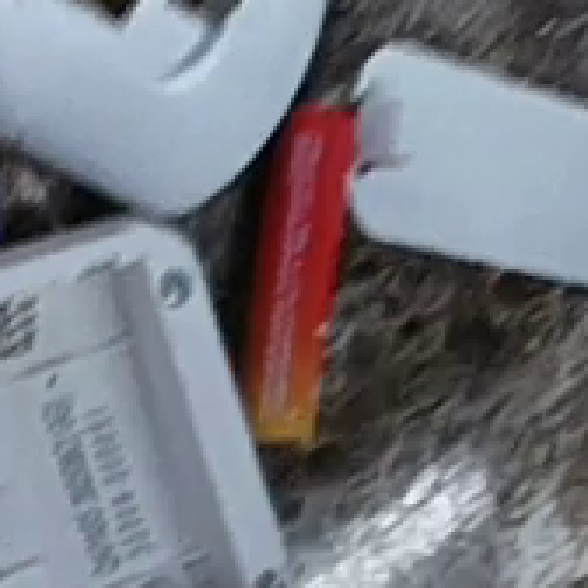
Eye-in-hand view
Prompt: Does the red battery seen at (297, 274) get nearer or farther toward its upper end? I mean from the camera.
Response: farther

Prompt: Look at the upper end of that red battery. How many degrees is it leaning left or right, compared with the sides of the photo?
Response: right by 7°

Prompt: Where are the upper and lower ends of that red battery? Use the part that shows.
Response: (321, 104) and (277, 444)

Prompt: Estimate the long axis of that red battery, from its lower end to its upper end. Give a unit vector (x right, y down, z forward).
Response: [0.12, -0.98, 0.17]

